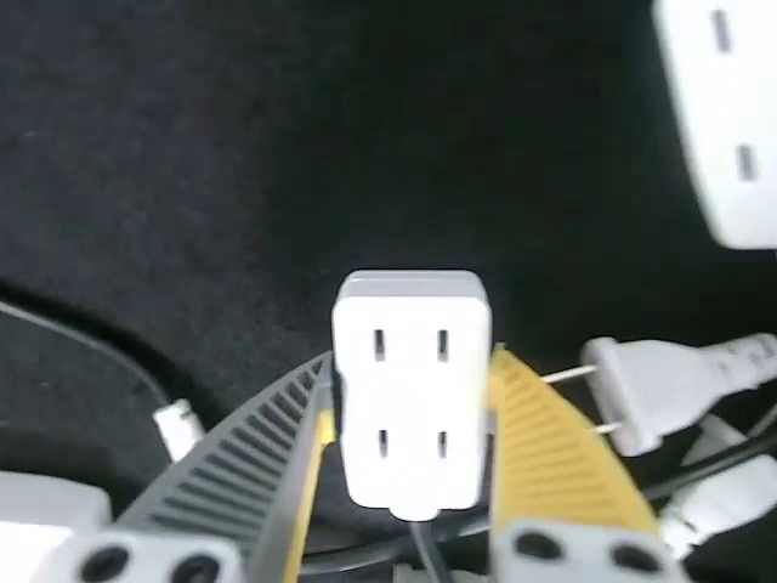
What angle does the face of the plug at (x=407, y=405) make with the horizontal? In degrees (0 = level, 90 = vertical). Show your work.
Normal (right, down, forward): (-0.05, 0.35, -0.93)
Up: (-0.03, 0.37, -0.93)
Result: 2 degrees.
